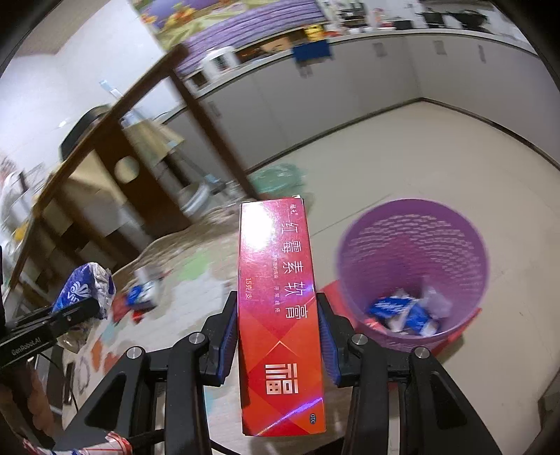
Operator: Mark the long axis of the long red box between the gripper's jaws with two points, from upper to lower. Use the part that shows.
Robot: x=272, y=197 and x=283, y=437
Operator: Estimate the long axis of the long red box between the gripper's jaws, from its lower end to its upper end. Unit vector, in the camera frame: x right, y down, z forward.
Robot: x=-0.05, y=-0.85, z=0.53
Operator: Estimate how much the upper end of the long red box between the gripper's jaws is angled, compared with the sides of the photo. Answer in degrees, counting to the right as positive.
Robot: -3
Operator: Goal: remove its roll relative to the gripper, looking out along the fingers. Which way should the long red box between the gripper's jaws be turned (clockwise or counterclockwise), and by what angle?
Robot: Turn it 4° CW
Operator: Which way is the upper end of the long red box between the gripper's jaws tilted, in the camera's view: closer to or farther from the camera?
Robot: Farther
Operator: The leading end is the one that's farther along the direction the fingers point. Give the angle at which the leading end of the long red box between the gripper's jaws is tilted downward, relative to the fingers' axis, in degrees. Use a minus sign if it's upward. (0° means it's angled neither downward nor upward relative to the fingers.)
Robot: -47
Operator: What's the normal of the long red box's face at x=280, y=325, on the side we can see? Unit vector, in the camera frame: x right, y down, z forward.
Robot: x=-0.05, y=-0.53, z=-0.85
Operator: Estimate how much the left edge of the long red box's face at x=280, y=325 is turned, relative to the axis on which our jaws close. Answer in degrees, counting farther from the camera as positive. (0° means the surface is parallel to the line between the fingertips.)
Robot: 4
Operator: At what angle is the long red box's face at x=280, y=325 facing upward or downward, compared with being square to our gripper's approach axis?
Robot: 43° up
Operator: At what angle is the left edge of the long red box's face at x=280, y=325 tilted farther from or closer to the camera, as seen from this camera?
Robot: 2° farther
